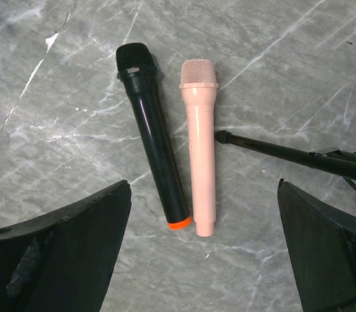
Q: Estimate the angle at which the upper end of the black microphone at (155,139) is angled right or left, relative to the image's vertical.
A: left by 16 deg
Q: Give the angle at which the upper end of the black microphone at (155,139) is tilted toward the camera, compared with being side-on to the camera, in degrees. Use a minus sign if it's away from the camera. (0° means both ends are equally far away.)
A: 8
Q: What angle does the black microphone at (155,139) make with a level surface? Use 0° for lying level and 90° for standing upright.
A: 4 deg
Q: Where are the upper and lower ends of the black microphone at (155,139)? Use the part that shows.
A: (128,43) and (181,228)
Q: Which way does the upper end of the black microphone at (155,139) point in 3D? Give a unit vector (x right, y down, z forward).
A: (-0.25, -0.95, -0.20)
